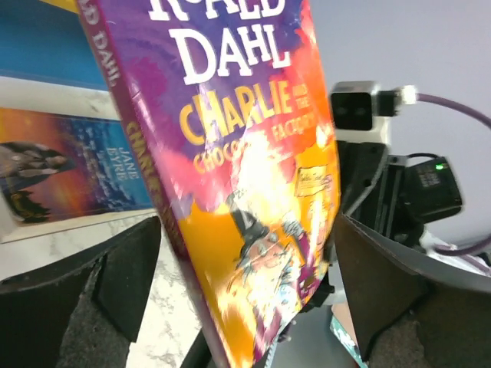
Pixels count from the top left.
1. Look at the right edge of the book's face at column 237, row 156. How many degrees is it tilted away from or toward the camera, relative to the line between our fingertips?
Away by 44 deg
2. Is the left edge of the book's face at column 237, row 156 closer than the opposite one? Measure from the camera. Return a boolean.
True
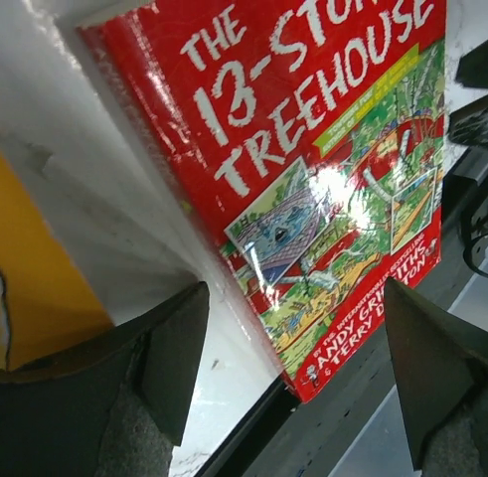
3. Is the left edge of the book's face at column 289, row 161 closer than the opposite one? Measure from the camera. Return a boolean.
True
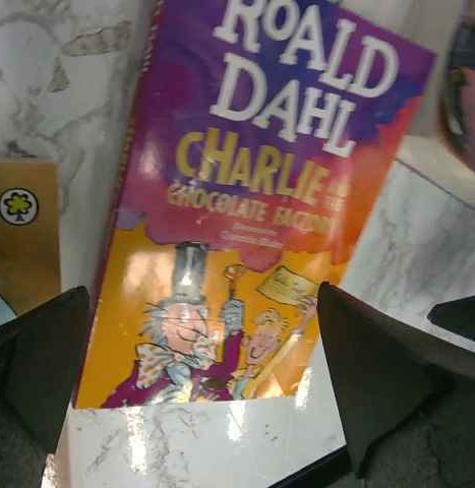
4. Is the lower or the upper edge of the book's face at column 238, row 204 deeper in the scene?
Lower
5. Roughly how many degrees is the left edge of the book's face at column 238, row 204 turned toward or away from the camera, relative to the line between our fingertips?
Toward by 23 deg
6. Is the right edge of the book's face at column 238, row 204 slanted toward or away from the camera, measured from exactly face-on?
Away
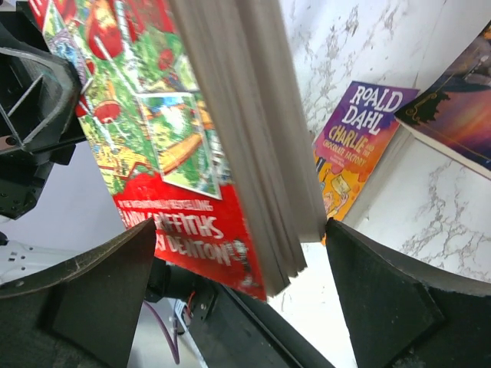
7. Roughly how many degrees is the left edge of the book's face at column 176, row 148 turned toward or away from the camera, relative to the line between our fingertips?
Away by 42 deg
